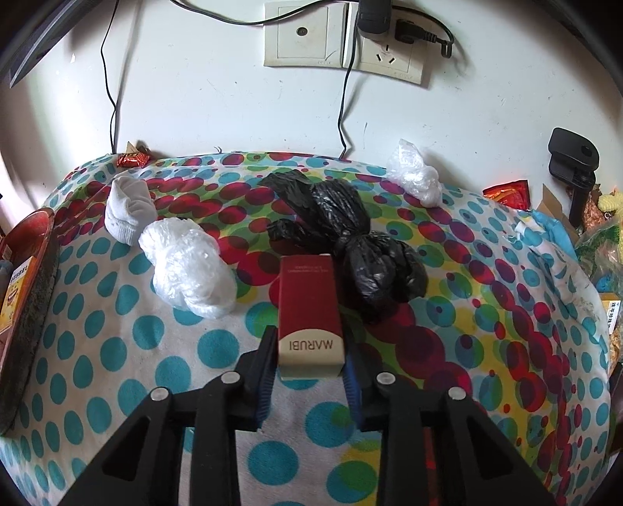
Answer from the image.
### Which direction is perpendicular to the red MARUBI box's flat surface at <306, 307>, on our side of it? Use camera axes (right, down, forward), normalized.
[0.02, -0.69, -0.72]

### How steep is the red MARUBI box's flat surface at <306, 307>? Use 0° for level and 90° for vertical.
2 deg

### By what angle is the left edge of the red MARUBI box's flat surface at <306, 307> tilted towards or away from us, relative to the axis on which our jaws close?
0 deg

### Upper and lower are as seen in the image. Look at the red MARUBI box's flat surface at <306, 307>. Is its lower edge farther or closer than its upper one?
closer

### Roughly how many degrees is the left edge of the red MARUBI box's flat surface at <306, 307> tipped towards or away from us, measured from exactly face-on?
0 deg

